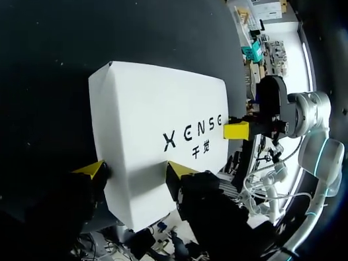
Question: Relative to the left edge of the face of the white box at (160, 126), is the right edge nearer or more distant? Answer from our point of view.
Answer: More distant.

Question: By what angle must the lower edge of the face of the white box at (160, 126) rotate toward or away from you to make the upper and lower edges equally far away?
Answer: Turn it 6 degrees toward me.

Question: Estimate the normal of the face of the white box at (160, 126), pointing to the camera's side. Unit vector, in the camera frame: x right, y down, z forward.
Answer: [0.74, 0.09, -0.66]

